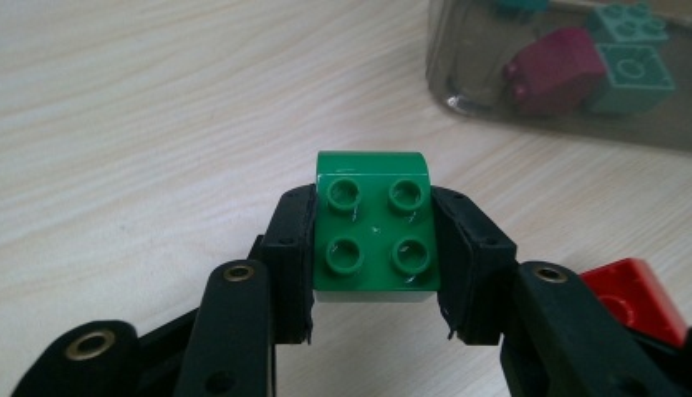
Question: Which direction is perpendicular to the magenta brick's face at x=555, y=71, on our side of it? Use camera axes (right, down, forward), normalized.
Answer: (-0.21, 0.90, -0.38)

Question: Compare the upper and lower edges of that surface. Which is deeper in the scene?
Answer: lower

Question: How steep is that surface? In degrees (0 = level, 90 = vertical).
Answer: 84 deg

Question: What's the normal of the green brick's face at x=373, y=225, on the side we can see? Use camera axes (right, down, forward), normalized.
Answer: (0.02, -0.42, -0.91)

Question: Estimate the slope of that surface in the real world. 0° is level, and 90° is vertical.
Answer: 4 deg

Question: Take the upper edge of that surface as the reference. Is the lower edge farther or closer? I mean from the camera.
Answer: closer

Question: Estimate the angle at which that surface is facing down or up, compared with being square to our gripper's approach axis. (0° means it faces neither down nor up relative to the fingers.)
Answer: up by 42 deg

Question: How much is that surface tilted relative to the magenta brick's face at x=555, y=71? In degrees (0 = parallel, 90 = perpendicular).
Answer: 88 deg

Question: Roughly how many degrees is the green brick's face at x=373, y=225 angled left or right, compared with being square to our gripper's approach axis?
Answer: 0 deg

